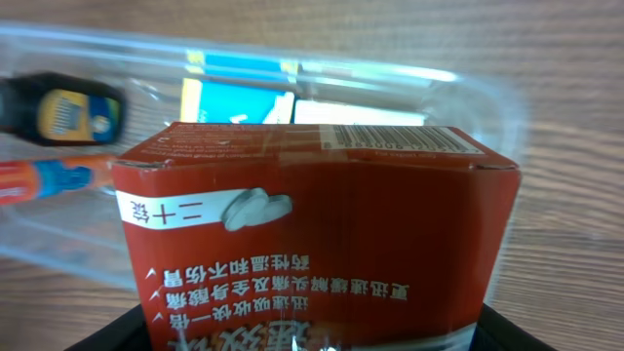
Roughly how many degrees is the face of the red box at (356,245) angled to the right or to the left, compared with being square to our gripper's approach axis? 1 degree to the left.
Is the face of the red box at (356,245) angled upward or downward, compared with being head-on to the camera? Downward.
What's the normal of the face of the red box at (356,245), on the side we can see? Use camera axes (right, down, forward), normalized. x=-0.02, y=0.33, z=-0.94
